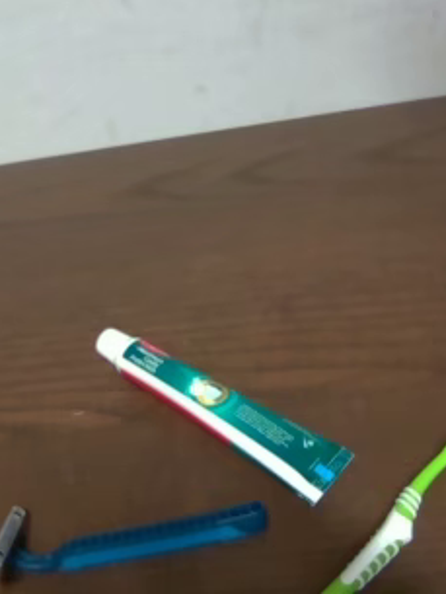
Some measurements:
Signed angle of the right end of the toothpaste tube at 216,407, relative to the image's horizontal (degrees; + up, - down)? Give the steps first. Ends: right 339,483; left 100,336
Result: -32
